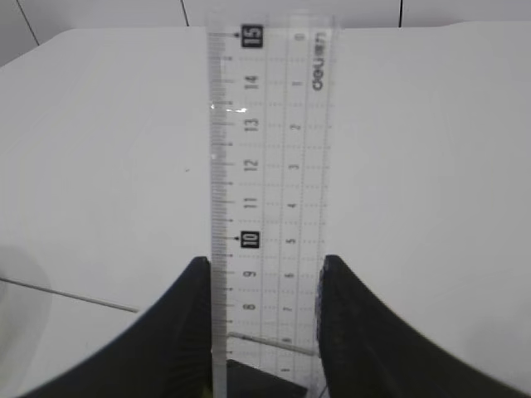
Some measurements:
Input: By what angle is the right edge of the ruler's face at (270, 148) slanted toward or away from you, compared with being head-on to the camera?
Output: 1 degree away
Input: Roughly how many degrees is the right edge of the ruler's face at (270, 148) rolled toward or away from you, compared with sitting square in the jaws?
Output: 1 degree toward
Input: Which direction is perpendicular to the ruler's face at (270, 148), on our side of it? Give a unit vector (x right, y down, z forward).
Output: [0.00, 0.25, -0.97]
